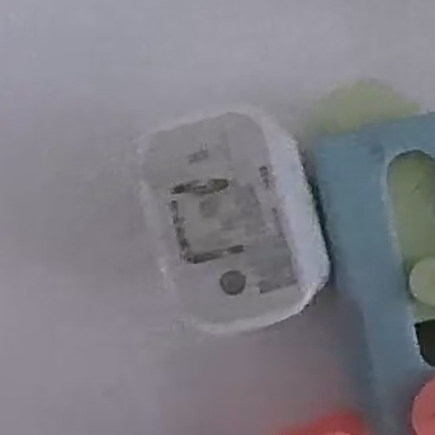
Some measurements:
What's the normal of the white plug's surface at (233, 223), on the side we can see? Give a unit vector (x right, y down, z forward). x=-0.25, y=0.04, z=-0.97
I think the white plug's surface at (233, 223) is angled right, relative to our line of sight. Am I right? no
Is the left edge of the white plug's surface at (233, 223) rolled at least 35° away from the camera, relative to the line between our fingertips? no
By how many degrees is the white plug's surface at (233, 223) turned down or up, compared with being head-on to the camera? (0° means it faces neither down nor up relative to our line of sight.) down by 3°
